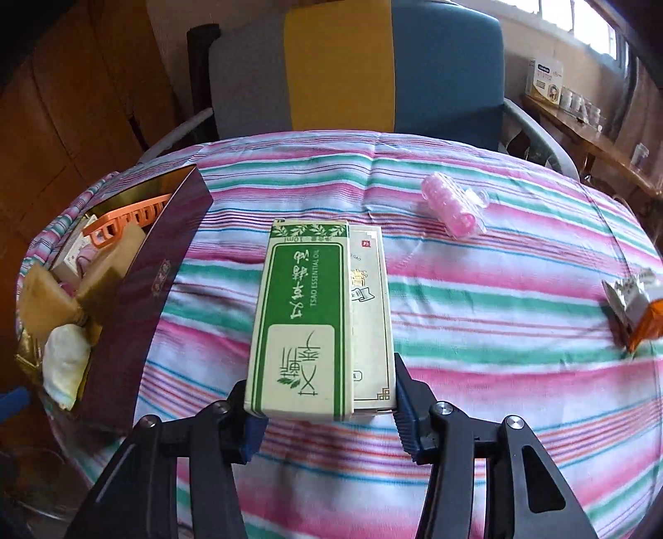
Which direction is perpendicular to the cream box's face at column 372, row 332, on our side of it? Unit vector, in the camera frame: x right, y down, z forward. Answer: (-0.01, -0.59, -0.81)
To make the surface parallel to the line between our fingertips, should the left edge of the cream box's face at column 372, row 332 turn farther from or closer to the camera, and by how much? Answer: turn it 1° closer to the camera
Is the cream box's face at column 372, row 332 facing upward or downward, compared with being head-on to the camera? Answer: up
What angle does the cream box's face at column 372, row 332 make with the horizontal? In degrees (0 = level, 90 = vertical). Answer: 6°
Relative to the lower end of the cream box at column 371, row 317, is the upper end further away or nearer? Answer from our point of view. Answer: further away
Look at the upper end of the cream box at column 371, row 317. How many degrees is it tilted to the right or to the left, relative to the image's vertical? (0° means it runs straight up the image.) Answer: 2° left
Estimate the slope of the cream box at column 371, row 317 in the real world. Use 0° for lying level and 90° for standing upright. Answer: 2°
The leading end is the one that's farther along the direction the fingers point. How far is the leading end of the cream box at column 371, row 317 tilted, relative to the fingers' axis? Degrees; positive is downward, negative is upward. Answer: -44
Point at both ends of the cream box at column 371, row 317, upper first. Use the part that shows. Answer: column 366, row 223 and column 372, row 410
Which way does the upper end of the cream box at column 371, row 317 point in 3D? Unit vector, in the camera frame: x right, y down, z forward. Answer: (0.04, -0.81, 0.59)
